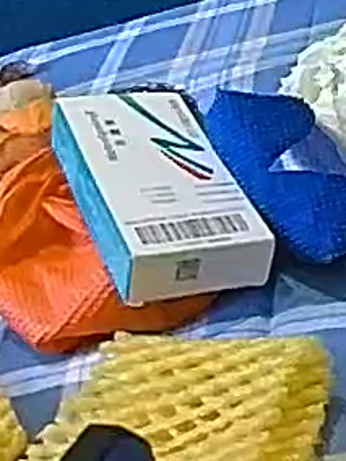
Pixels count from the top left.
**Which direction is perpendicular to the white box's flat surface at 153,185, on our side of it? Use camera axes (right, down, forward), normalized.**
[0.15, -0.78, -0.61]

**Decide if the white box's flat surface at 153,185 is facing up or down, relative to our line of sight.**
Up.

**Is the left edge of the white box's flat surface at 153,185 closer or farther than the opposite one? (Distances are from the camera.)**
Closer.

